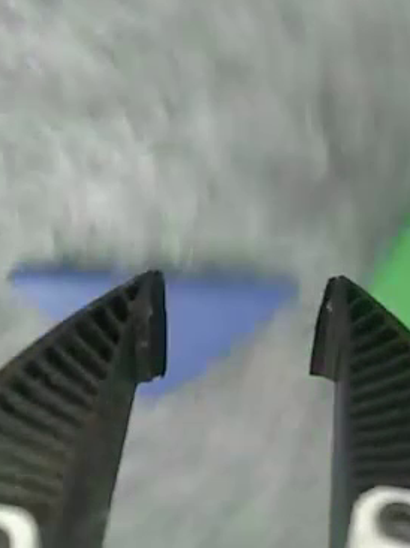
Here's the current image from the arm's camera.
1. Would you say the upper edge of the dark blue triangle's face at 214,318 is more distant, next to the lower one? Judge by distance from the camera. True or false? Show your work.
Normal (right, down, forward): x=-0.02, y=0.37, z=-0.93
Result: false
